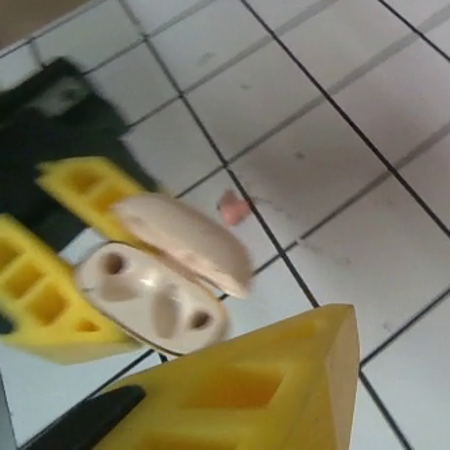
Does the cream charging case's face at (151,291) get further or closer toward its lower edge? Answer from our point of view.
closer

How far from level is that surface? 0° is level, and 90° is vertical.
19°

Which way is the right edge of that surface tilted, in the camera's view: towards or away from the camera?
towards the camera

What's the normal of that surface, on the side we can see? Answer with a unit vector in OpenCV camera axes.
x=-0.14, y=-0.37, z=-0.92

